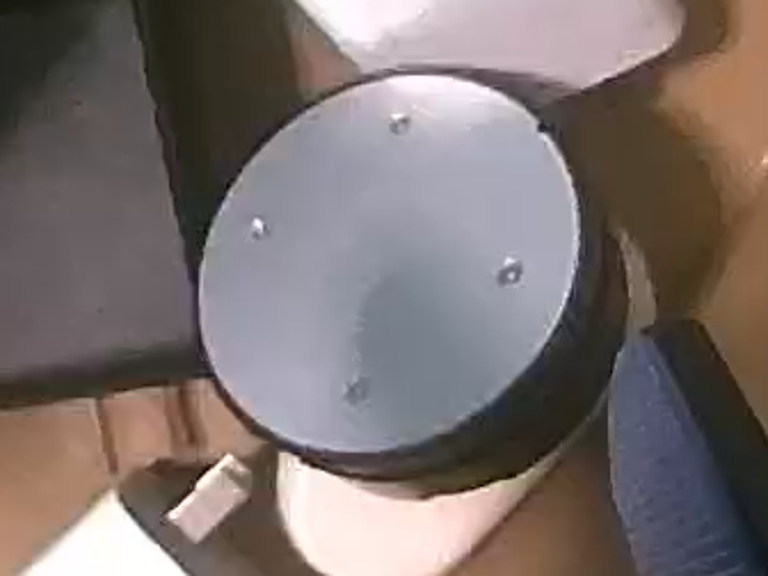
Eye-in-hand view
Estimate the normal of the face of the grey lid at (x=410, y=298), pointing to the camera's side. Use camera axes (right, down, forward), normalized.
[-0.38, -0.32, -0.87]
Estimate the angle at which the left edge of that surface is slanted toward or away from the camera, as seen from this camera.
22° away from the camera
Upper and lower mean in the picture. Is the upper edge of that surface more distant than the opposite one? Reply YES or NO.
YES
